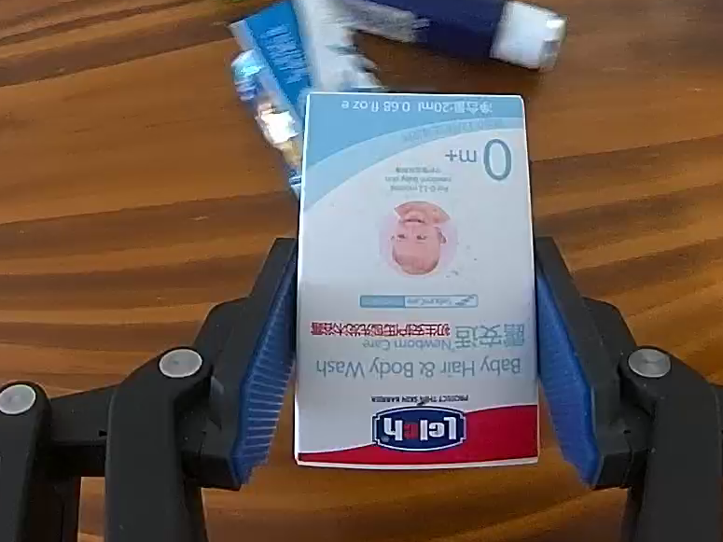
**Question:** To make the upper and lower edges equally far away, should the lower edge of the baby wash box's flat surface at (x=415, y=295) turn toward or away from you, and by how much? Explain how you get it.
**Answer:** Normal (right, down, forward): (-0.05, -0.09, -0.99)
Result: Turn it away from me by 3°

